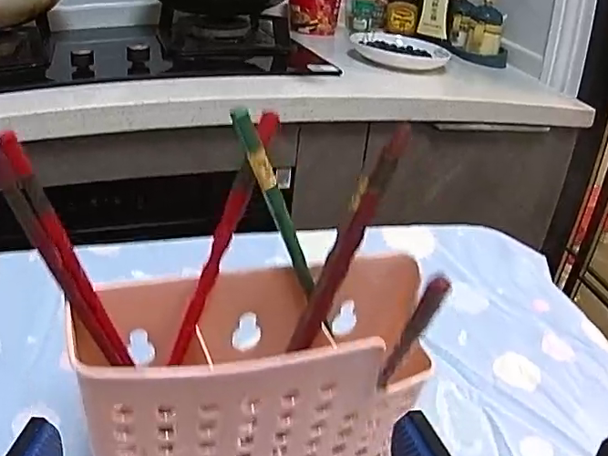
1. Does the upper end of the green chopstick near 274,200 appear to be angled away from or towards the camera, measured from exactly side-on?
Towards.
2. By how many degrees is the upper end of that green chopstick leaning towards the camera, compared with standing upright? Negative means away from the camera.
8
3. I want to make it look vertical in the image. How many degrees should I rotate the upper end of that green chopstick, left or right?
Turn it 22 deg right.
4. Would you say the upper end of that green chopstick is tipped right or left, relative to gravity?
Left.
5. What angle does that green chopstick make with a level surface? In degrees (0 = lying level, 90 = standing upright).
65 deg.
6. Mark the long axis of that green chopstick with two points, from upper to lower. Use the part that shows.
236,107 and 311,295
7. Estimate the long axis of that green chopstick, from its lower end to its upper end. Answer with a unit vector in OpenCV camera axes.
(-0.28, -0.76, -0.59)
